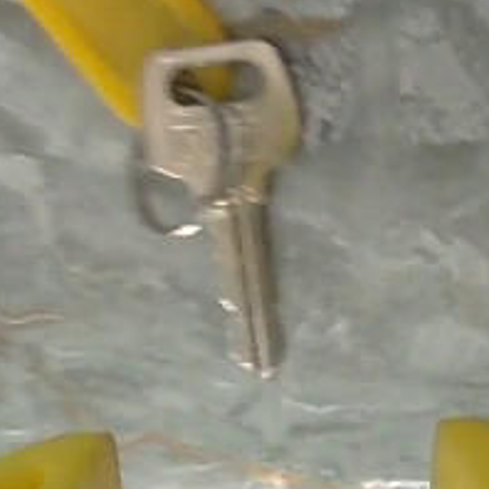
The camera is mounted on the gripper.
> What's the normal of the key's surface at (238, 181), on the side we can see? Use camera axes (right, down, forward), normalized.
(-0.38, 0.26, -0.88)
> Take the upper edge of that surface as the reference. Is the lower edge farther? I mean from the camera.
yep
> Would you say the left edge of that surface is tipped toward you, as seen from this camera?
nope
